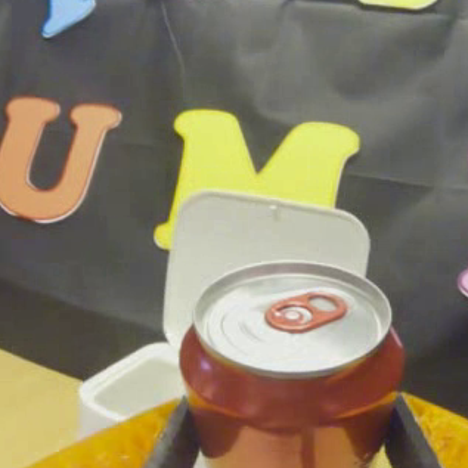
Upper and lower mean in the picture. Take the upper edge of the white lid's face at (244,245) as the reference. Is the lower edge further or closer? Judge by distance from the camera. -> Further
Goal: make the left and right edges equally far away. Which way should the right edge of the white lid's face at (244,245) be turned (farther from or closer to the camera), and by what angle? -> Turn it farther from the camera by 11 deg
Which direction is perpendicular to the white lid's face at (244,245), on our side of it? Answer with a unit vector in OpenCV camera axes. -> x=-0.21, y=0.11, z=-0.97
